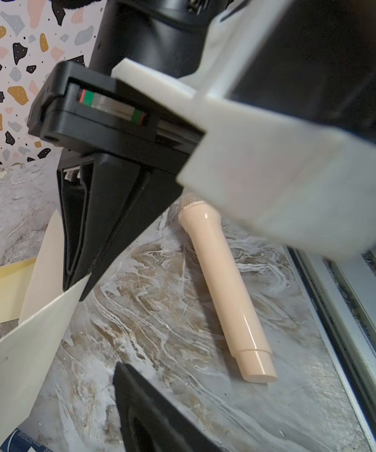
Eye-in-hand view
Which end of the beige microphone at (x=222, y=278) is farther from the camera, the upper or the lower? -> The upper end.
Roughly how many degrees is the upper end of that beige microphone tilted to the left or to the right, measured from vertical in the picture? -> 22 degrees to the left.
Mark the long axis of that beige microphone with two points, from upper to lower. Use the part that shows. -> (x=188, y=193) and (x=263, y=382)
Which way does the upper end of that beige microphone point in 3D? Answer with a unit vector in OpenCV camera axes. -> [-0.23, -0.71, 0.67]
